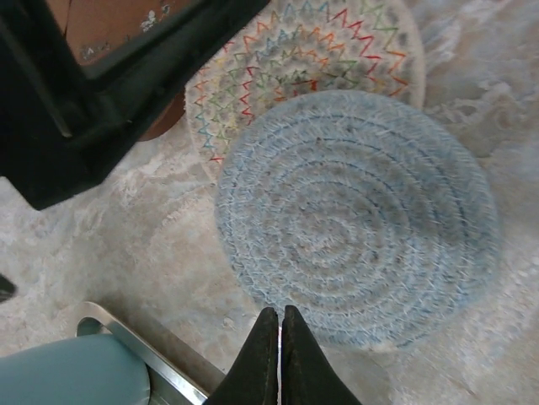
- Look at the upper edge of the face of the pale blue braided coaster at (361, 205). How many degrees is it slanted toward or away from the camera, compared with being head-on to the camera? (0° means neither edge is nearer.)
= 16 degrees toward
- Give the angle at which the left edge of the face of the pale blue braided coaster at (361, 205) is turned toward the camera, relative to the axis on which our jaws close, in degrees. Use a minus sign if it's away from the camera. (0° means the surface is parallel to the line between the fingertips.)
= -24
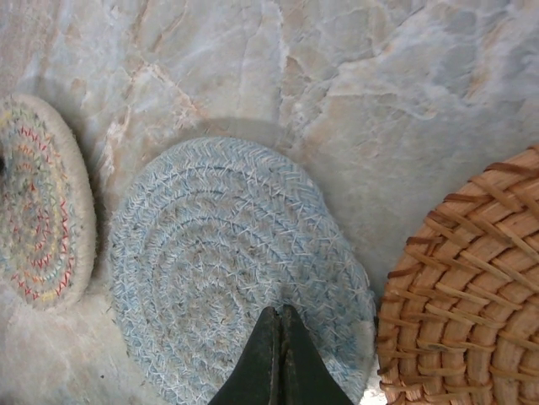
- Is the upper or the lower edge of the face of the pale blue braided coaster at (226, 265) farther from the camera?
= Lower
